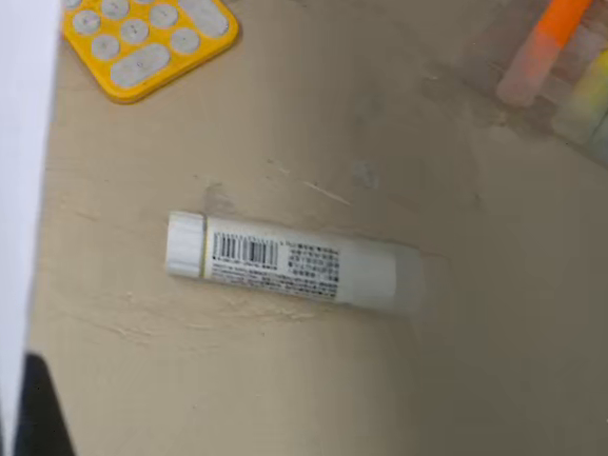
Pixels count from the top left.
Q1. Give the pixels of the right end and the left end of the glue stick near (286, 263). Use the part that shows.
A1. (422, 288) and (166, 241)

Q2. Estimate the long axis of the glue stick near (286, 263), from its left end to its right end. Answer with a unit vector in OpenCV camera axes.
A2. [0.98, 0.11, 0.16]

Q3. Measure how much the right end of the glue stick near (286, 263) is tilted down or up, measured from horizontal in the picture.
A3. 10 degrees down

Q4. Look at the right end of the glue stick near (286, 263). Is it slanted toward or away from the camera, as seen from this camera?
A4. away from the camera

